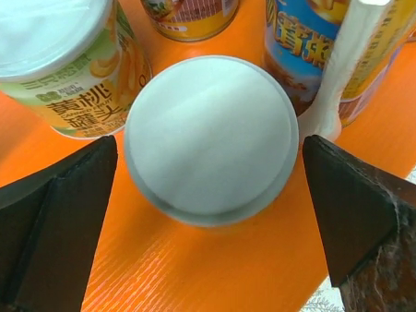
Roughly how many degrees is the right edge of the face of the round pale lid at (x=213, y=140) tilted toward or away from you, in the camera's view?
7 deg toward.
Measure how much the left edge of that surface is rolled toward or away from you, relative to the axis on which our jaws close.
6 deg away.
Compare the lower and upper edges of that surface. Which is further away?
Upper.
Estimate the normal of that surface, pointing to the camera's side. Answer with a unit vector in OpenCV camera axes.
(-0.12, -0.24, -0.96)
